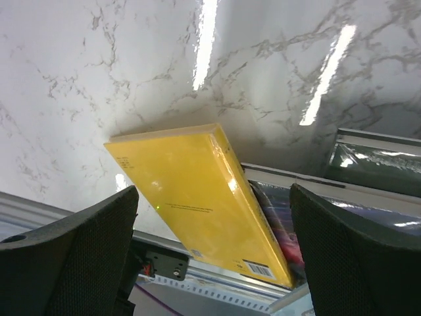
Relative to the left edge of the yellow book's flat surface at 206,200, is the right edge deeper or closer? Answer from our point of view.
closer
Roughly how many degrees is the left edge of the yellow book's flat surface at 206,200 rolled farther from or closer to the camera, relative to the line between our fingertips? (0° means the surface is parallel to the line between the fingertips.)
27° farther
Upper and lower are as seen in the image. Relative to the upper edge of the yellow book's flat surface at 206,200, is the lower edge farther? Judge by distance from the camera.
yes
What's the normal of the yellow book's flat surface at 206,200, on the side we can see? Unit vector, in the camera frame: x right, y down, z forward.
[-0.47, 0.64, -0.61]
